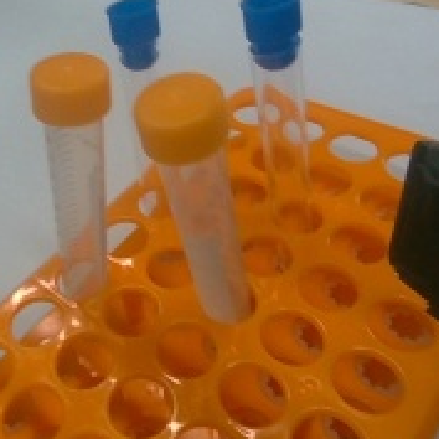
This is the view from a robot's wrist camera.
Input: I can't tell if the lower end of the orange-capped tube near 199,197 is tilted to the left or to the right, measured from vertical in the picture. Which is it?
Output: Right
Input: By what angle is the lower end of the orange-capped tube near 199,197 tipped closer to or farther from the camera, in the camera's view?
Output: Farther by 52 degrees
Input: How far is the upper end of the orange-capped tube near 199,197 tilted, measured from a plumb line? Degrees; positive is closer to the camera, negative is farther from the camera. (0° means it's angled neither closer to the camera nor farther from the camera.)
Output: 3
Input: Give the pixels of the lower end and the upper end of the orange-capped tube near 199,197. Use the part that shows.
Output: 230,323 and 170,76
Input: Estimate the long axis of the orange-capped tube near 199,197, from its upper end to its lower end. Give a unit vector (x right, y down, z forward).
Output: x=0.12, y=0.62, z=0.78
